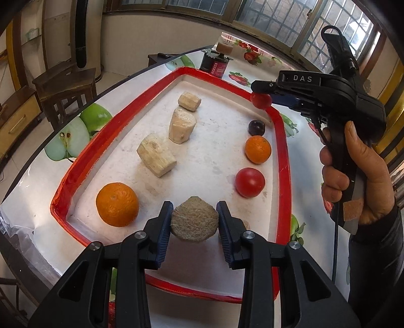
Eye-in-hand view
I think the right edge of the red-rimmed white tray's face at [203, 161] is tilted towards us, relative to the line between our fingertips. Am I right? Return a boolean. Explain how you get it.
Normal (right, down, forward): x=0.30, y=-0.53, z=-0.79
Line between the fingertips: x=1.00, y=0.01, z=0.06
Result: False
